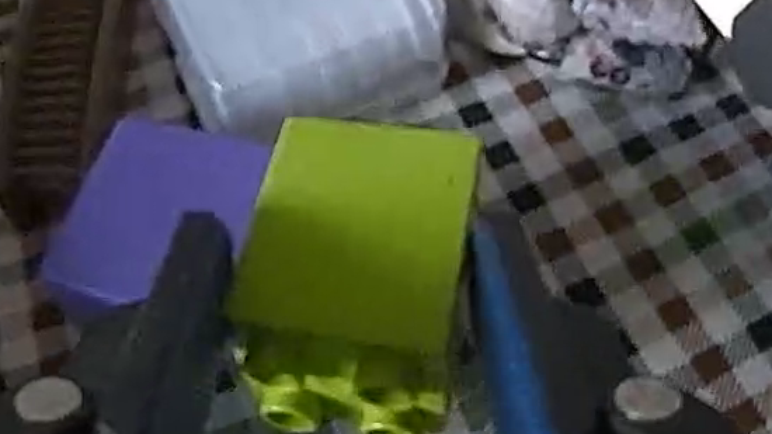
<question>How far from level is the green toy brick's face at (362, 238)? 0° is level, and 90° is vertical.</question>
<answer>2 degrees.</answer>
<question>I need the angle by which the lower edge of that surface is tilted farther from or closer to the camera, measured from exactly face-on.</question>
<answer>31 degrees closer to the camera.</answer>
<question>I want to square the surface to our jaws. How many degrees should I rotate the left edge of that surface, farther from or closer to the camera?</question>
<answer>Turn it 5 degrees closer to the camera.</answer>
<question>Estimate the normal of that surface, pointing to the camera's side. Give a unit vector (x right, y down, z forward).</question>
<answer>[-0.04, -0.53, -0.85]</answer>
